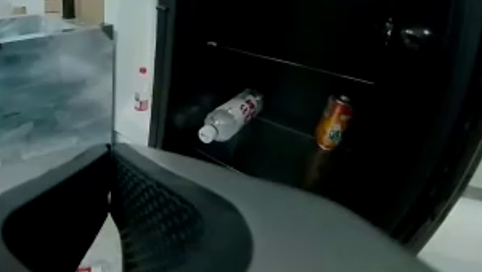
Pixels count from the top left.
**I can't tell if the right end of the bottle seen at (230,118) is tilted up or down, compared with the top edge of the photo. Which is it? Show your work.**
Ends: right (259,95); left (200,139)
Result: up

